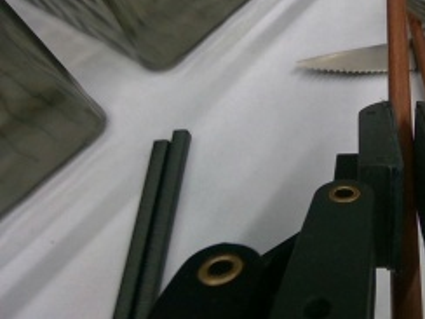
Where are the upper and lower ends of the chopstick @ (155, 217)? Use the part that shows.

(173, 129) and (133, 318)

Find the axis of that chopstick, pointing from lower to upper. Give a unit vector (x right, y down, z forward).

[0.11, -0.92, 0.38]

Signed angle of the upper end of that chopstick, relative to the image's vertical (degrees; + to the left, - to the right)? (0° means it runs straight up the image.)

-12

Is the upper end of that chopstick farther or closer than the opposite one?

farther

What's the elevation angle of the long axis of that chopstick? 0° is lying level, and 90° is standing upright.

2 degrees

